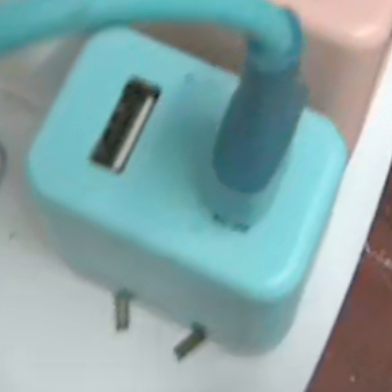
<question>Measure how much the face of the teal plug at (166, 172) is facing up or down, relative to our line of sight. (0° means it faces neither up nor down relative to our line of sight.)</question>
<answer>up by 16 deg</answer>
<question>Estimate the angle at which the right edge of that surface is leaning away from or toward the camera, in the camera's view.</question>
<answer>toward the camera by 8 deg</answer>
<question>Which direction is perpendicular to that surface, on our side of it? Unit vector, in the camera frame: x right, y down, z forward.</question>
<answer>[-0.10, -0.25, -0.96]</answer>
